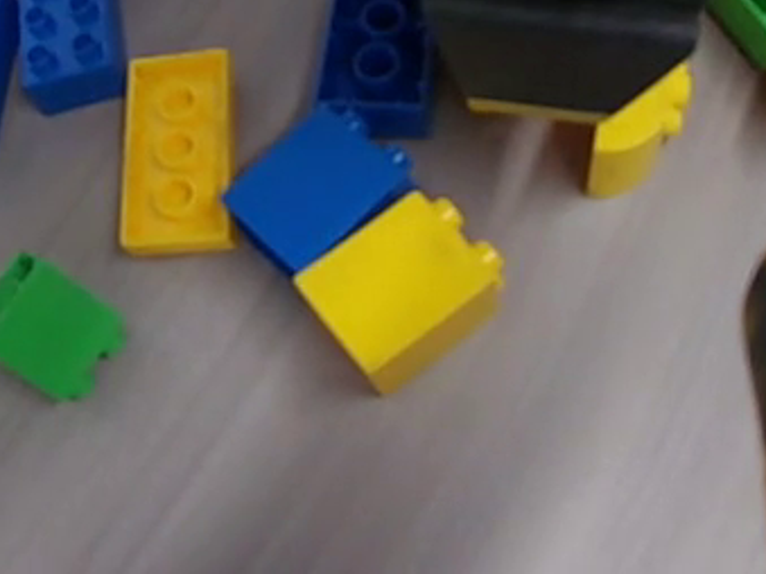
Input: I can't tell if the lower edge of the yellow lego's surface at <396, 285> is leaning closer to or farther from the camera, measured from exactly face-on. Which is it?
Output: closer
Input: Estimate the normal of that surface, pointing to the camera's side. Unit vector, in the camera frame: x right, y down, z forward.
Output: (-0.11, -0.29, -0.95)
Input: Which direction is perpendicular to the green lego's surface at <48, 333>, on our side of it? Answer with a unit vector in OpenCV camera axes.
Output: (0.54, 0.09, -0.83)
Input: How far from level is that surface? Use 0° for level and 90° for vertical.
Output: 46 degrees
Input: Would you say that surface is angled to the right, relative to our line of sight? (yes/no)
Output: yes
